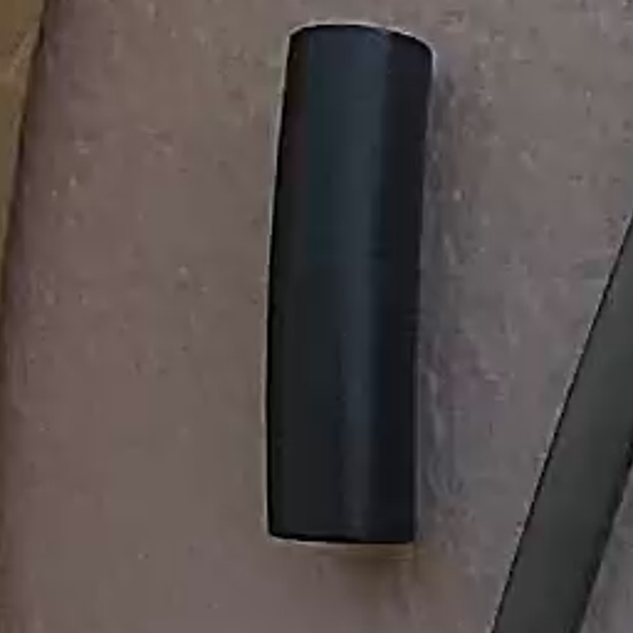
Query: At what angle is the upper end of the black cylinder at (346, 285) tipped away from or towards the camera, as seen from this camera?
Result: away from the camera by 6 degrees
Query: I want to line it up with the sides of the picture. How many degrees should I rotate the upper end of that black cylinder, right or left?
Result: turn it left by 2 degrees
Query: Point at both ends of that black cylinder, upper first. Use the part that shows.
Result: (365, 25) and (345, 547)
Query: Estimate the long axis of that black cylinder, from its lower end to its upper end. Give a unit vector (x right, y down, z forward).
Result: [0.05, -0.99, 0.09]
